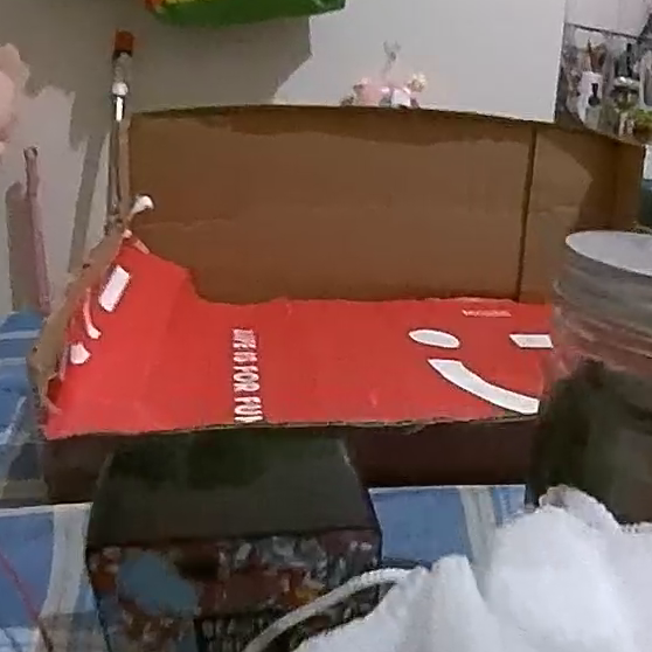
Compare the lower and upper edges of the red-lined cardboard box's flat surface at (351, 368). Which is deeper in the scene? Upper.
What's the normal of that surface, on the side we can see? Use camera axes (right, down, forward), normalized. (0.03, -0.95, -0.32)
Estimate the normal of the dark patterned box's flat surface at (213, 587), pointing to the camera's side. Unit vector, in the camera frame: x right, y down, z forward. (0.14, 0.34, -0.93)
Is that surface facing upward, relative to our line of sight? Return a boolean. False
